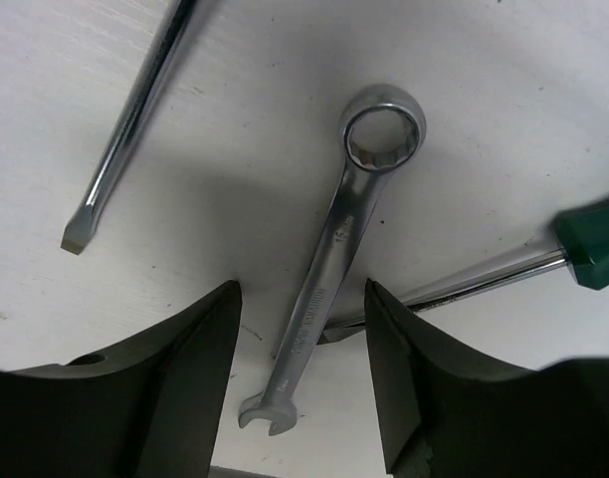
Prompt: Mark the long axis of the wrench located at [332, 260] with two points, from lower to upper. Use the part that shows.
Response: [261, 436] and [400, 89]

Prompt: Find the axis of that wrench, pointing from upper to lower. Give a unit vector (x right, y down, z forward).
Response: (-0.25, 0.75, 0.61)

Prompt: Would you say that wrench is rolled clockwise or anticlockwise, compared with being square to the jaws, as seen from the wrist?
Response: Clockwise

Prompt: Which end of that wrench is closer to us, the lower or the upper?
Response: The upper end

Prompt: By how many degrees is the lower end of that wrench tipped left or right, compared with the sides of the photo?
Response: Left by 22°

